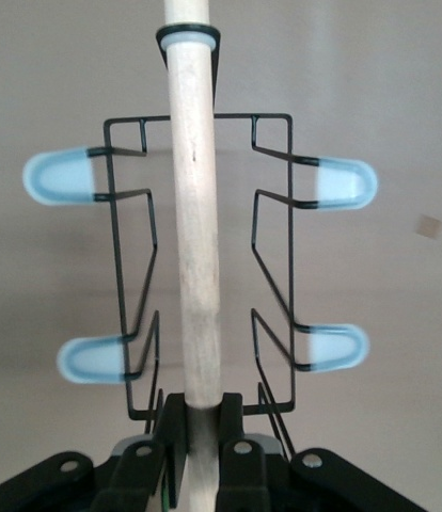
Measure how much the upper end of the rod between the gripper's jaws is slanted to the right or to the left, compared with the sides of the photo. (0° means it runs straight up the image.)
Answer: 2 degrees left
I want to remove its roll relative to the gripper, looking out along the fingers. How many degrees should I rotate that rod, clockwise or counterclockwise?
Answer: 0 degrees
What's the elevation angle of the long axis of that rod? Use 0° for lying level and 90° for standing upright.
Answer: 4 degrees
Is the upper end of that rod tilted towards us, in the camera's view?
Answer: yes
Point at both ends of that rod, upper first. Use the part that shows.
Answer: (189, 41) and (208, 511)
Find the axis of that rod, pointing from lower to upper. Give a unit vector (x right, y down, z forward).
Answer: (-0.03, -0.99, -0.14)
